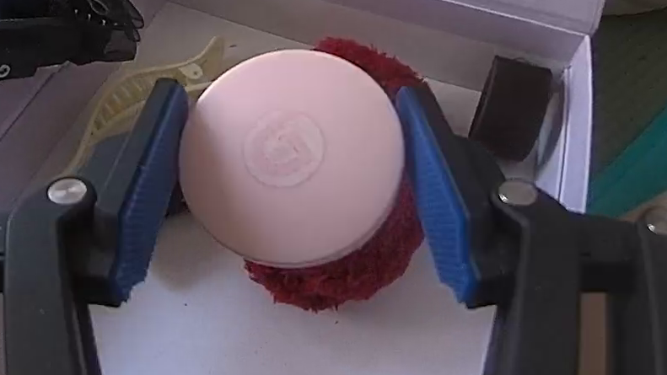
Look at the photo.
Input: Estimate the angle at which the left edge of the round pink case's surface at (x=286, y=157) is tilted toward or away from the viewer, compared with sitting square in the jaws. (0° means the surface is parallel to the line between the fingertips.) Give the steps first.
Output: Normal (right, down, forward): x=-0.07, y=-0.18, z=-0.98
Line between the fingertips: x=1.00, y=-0.02, z=0.09
Result: 9° away
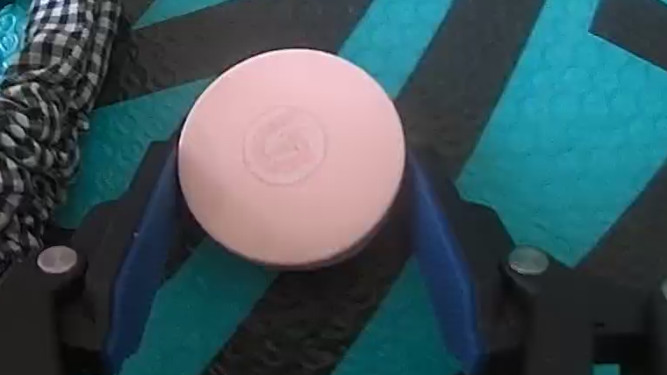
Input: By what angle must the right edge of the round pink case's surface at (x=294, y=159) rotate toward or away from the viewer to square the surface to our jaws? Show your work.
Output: Normal (right, down, forward): x=-0.03, y=-0.18, z=-0.98
Line between the fingertips: x=1.00, y=-0.01, z=0.08
Result: turn it 7° away from the viewer
